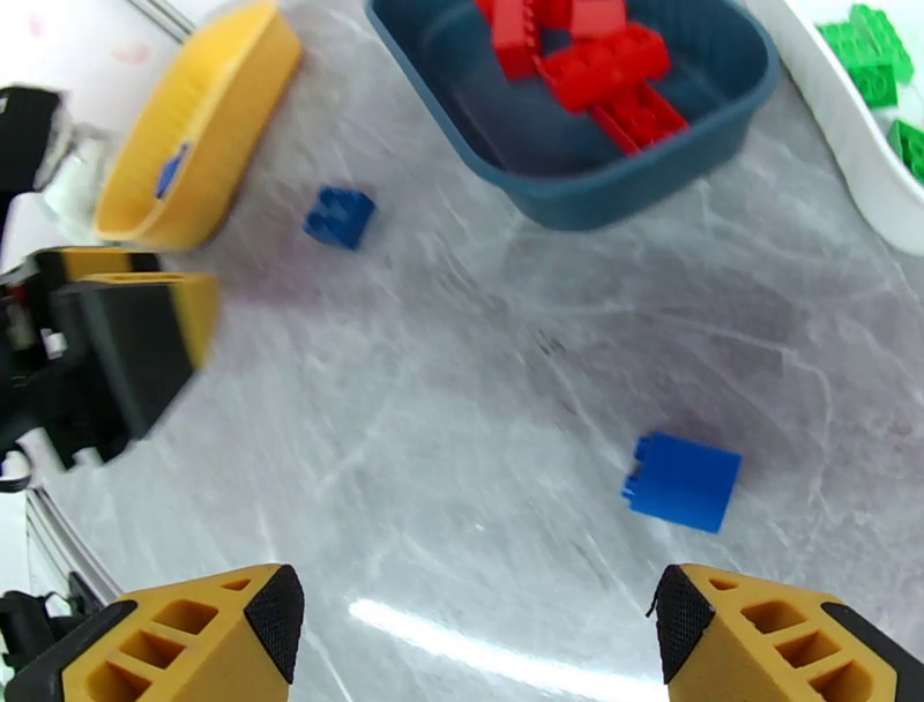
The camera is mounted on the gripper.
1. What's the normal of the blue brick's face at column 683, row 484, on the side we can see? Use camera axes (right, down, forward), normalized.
[-0.36, -0.20, -0.91]
